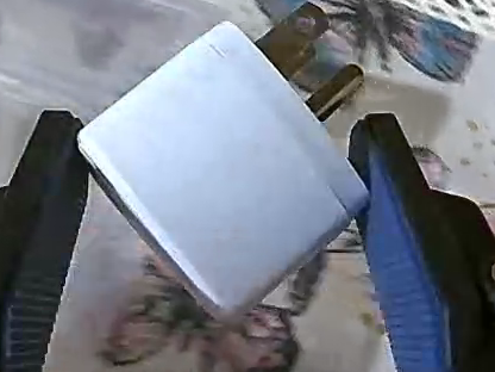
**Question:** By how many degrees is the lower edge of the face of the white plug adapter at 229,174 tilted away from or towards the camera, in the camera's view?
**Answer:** 0°

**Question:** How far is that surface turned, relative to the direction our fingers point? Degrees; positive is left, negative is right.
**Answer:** -5

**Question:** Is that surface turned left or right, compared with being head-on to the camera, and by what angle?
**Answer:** 6° right

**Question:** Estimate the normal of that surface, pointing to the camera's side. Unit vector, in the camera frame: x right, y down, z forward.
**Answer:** x=0.12, y=0.02, z=-0.99

